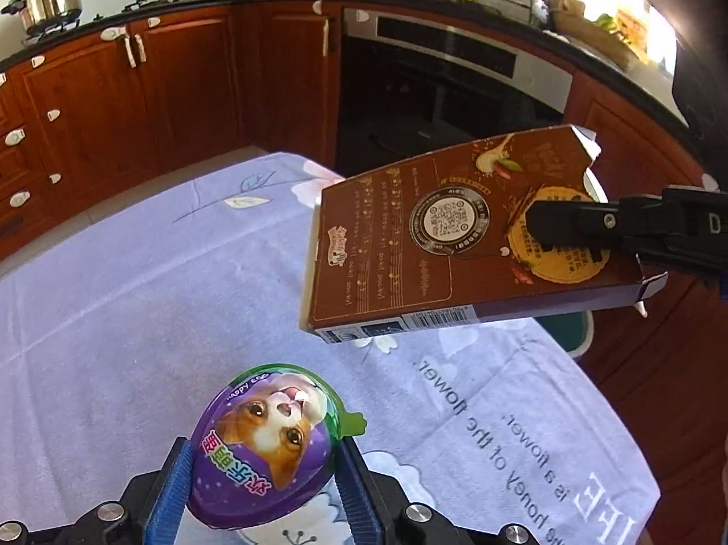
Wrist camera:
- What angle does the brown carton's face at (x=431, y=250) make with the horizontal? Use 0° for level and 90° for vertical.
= 41 degrees
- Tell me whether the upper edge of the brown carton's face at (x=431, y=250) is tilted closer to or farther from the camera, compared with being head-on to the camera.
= farther from the camera
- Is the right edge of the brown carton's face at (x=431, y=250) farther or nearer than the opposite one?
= nearer
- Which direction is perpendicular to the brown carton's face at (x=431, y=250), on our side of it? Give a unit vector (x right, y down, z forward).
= x=-0.47, y=-0.46, z=-0.76
